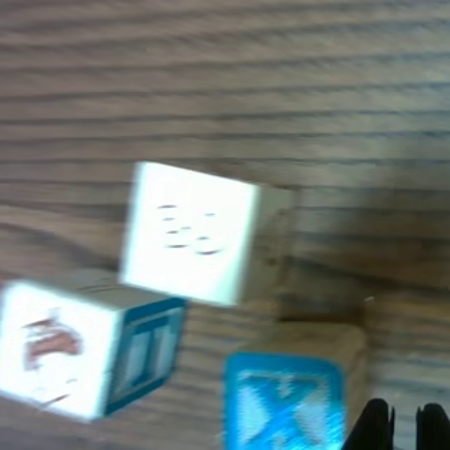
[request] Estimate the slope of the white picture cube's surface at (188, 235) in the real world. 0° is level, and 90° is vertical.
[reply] 1°
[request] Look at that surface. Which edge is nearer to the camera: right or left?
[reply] the right edge
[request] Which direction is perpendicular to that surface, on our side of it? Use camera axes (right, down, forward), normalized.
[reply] x=-0.44, y=0.01, z=-0.90
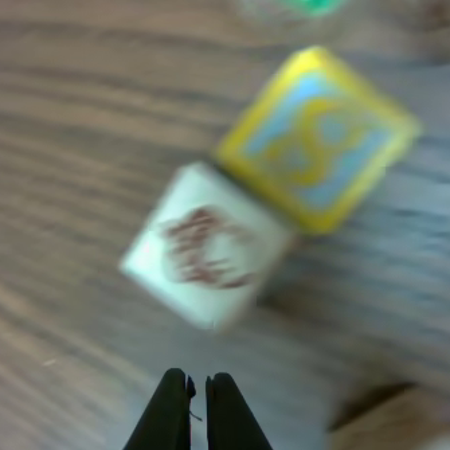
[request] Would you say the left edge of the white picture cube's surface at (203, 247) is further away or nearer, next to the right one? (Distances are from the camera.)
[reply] further away
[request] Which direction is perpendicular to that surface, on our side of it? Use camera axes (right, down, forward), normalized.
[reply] x=-0.20, y=-0.01, z=-0.98
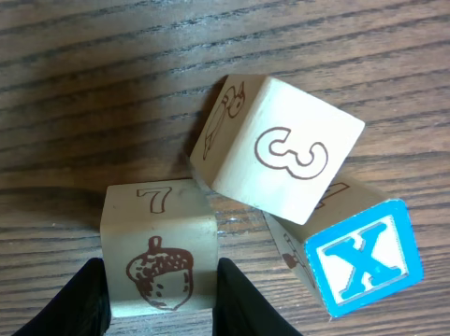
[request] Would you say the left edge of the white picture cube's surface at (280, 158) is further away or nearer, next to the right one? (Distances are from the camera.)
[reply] nearer
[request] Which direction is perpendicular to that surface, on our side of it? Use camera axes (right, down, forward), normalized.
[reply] x=0.30, y=0.30, z=-0.91
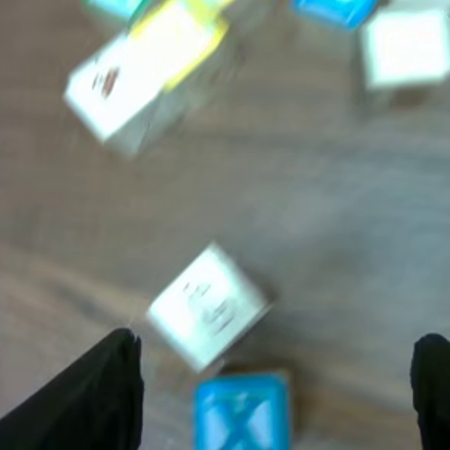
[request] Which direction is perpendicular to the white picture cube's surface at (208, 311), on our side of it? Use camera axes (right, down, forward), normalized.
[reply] x=-0.19, y=-0.15, z=-0.97
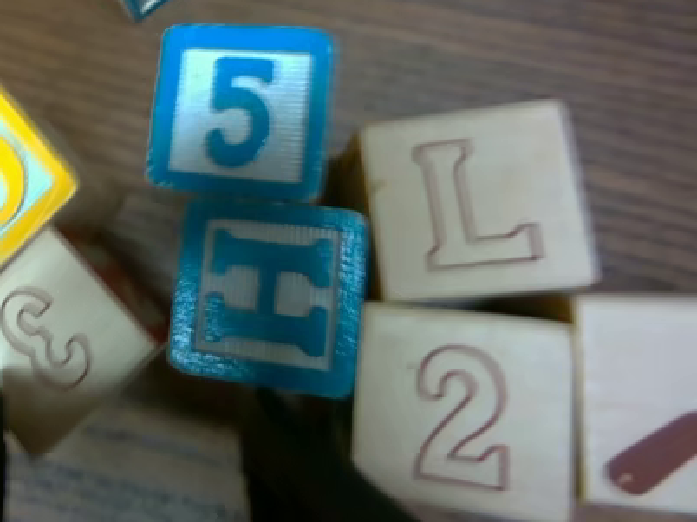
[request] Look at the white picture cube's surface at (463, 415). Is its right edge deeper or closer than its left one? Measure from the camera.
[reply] deeper
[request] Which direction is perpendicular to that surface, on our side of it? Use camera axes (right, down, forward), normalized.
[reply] x=0.14, y=-0.04, z=-0.99
